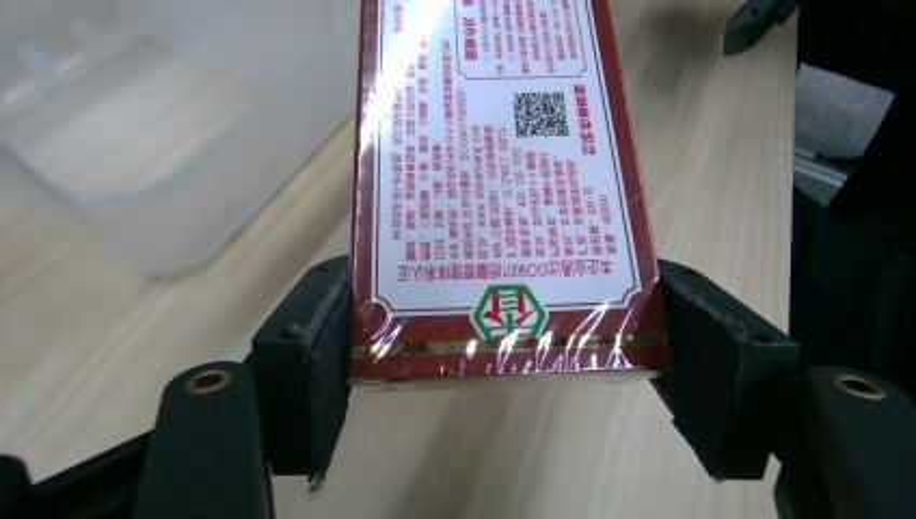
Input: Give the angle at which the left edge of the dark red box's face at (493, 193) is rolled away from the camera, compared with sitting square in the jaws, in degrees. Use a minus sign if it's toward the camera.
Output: -1
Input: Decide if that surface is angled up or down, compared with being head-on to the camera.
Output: Up
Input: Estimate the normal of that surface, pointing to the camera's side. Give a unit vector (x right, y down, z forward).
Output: (0.02, -0.31, -0.95)
